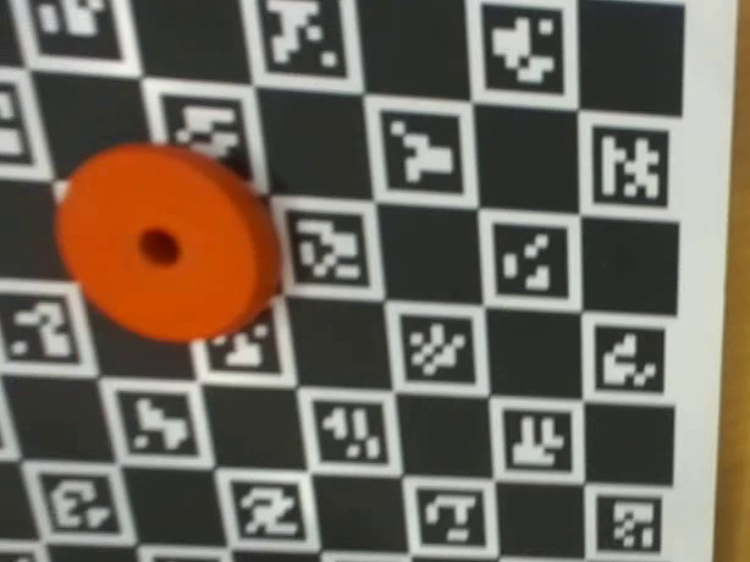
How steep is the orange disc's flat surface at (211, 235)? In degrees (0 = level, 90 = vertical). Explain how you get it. Normal (right, down, forward): (-0.35, 0.18, -0.92)
Up: (-0.34, 0.22, -0.91)
Result: 2°
